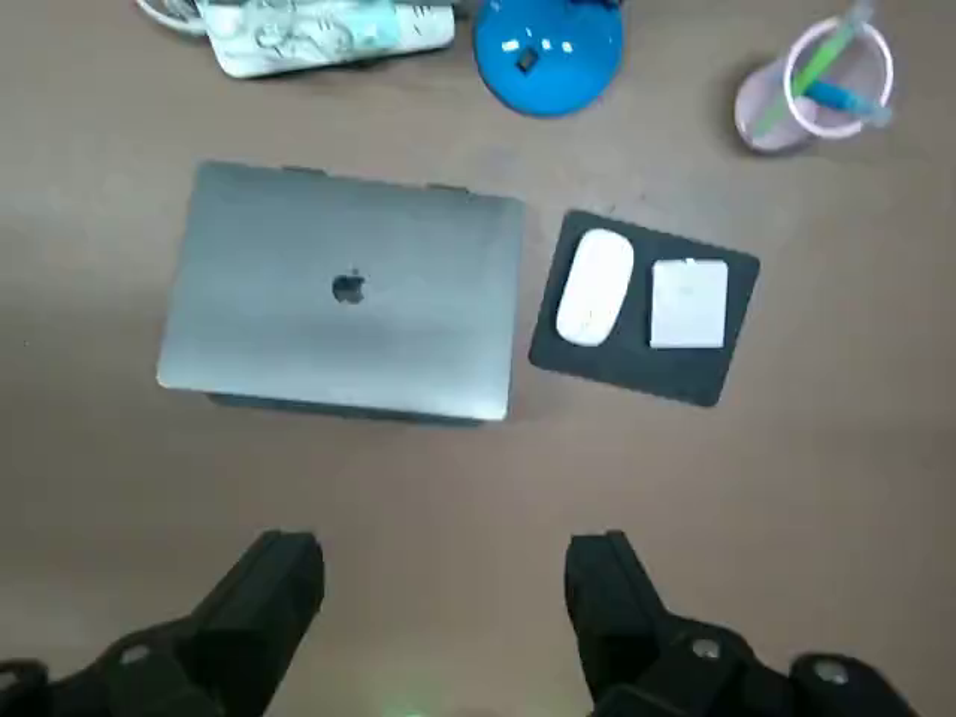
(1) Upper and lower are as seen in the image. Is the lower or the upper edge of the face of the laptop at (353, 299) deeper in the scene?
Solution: Upper.
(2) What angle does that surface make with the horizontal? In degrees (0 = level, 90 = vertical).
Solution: 18°.
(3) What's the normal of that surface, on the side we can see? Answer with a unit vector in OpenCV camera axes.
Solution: x=0.07, y=-0.15, z=-0.99
